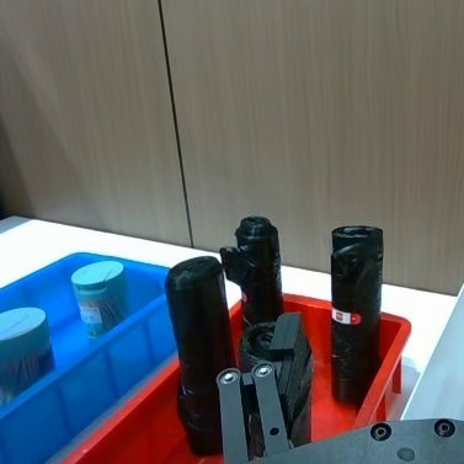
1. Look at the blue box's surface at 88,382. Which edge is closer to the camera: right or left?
the left edge
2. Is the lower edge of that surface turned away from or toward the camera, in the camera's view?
away
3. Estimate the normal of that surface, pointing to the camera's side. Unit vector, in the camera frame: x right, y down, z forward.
[0.82, 0.19, -0.55]
